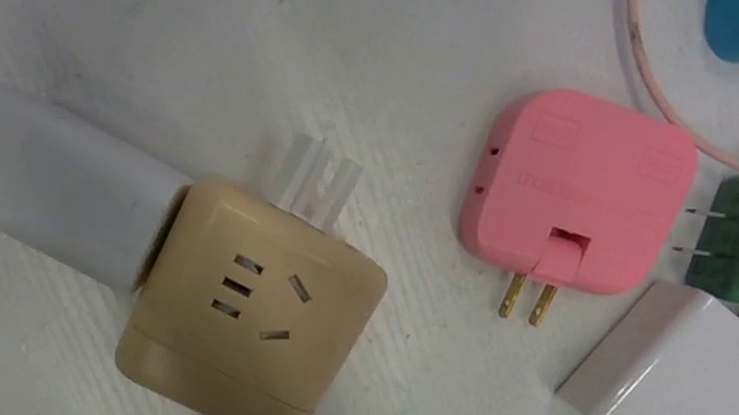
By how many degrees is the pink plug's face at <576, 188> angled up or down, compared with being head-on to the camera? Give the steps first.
Normal (right, down, forward): [0.22, 0.10, -0.97]
Result: Down by 7 degrees
